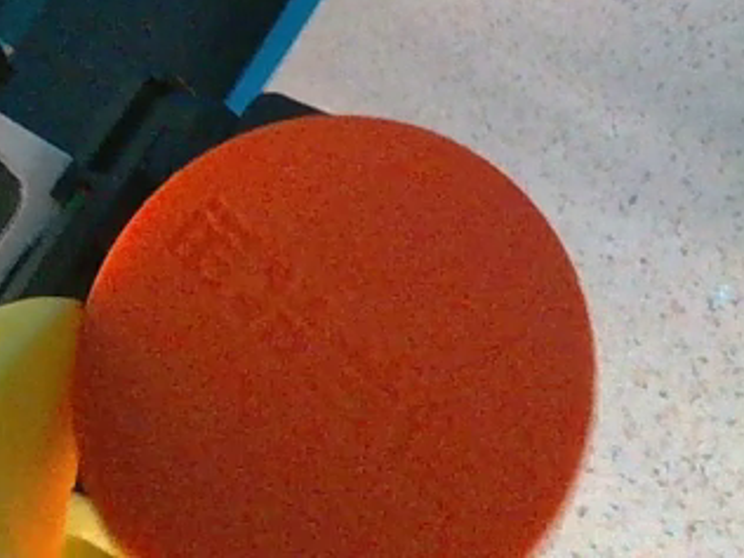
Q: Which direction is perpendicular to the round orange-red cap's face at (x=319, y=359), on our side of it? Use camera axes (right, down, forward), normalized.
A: x=-0.01, y=-0.18, z=-0.98
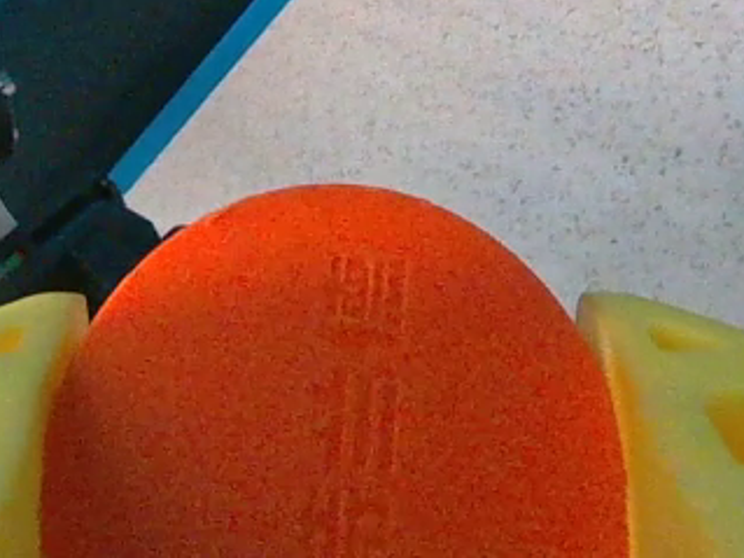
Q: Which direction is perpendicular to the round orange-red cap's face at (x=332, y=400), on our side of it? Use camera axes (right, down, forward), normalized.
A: x=0.06, y=-0.33, z=-0.94
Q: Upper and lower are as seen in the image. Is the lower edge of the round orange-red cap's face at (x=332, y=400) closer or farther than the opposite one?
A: Closer
